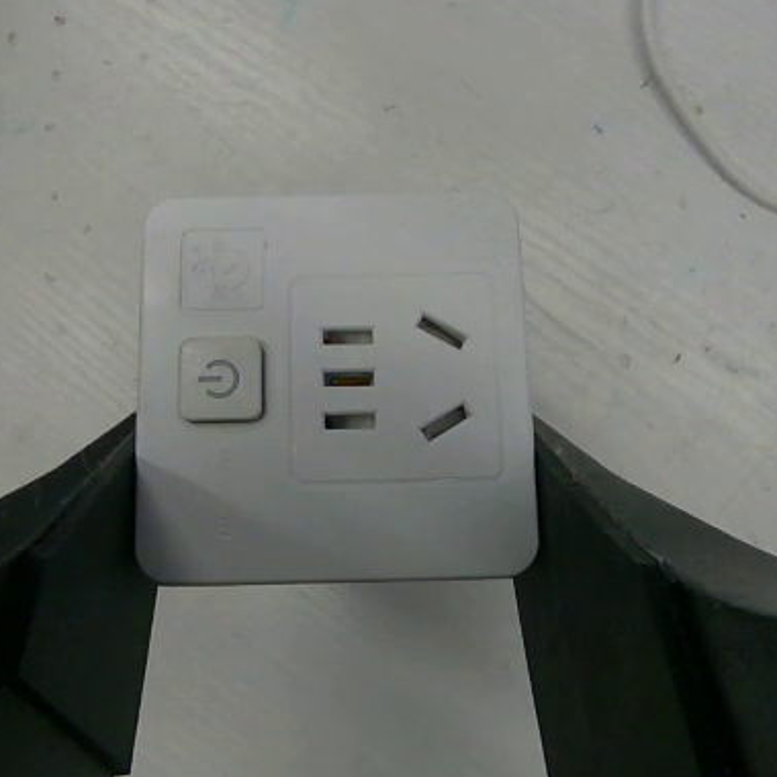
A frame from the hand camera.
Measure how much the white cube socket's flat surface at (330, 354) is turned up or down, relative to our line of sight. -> 5° up
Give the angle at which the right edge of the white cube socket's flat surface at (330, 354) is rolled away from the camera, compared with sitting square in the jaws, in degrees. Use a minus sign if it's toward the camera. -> 0
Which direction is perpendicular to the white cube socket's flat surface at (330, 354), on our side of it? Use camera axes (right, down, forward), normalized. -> (0.05, -0.04, -1.00)
